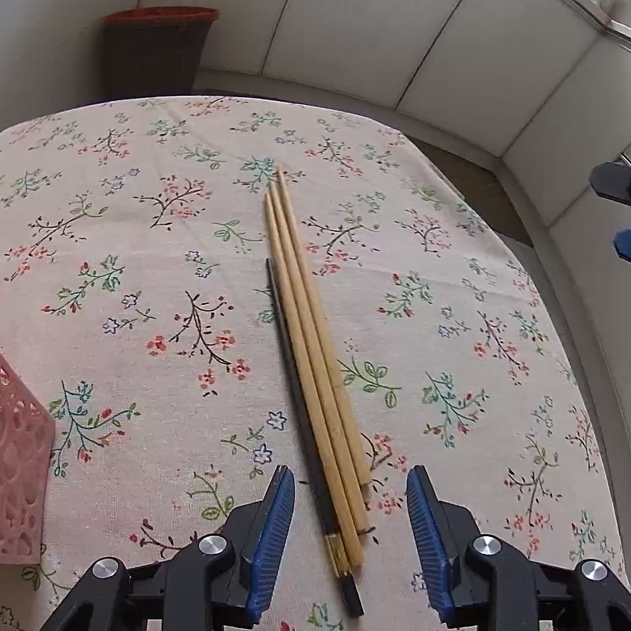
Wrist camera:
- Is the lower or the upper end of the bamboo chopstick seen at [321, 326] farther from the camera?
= Upper.
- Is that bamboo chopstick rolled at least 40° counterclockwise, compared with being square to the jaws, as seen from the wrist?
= No.
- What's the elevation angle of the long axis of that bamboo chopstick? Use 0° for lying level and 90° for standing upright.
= 0°.
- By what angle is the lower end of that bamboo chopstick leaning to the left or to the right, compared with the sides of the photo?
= Right by 16°.
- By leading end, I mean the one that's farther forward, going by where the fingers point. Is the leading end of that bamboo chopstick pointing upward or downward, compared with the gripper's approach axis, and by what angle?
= Up by 55°.
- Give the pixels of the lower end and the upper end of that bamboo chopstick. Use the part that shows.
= [367, 485] and [277, 168]
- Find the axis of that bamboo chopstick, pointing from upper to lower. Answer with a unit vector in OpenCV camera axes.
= [0.23, 0.82, -0.52]
